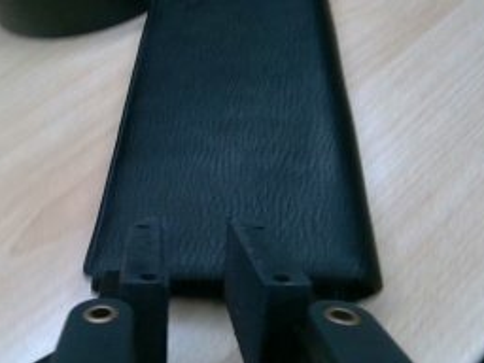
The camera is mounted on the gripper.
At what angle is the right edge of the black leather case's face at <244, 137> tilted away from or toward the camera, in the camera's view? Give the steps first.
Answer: Normal (right, down, forward): [-0.02, -0.63, -0.78]
Result: 2 deg toward the camera
